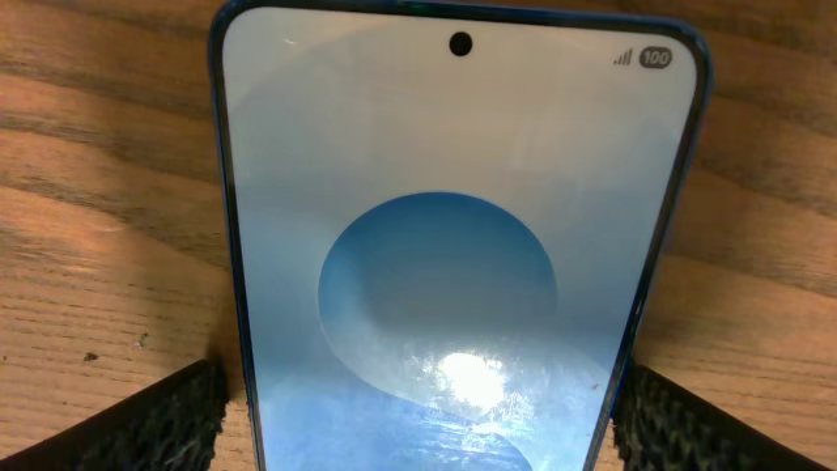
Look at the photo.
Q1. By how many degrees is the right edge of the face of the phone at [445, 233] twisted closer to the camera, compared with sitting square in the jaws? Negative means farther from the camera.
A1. 1

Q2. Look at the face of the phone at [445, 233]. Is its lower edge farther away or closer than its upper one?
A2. farther away

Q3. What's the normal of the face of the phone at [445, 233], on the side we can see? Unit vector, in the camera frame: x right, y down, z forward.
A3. x=-0.02, y=0.37, z=-0.93

